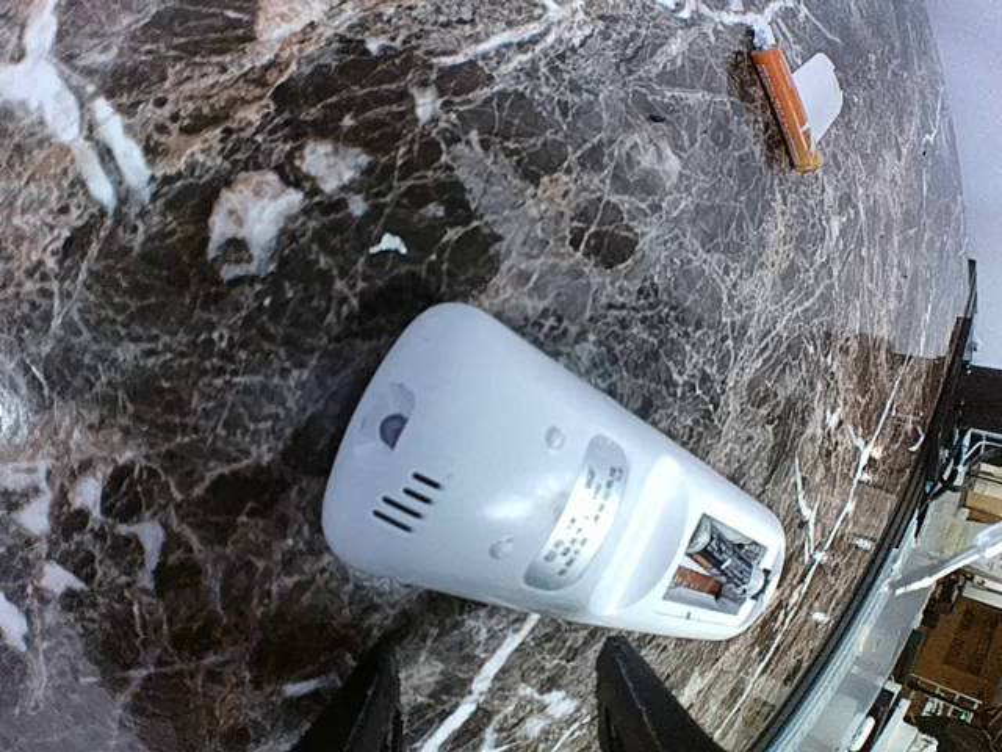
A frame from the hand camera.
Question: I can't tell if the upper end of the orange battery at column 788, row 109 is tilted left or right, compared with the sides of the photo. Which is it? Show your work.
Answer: Ends: upper column 765, row 47; lower column 808, row 171
Result: Left.

